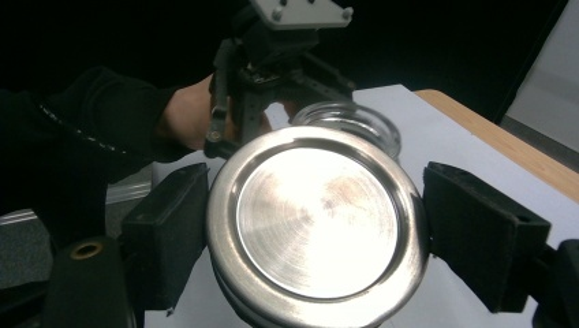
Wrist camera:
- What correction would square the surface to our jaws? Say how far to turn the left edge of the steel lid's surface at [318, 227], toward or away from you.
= turn it away from me by 2°
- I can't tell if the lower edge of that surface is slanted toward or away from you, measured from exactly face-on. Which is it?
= toward
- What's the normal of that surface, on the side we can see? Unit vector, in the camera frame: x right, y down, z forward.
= (0.05, -0.51, -0.86)
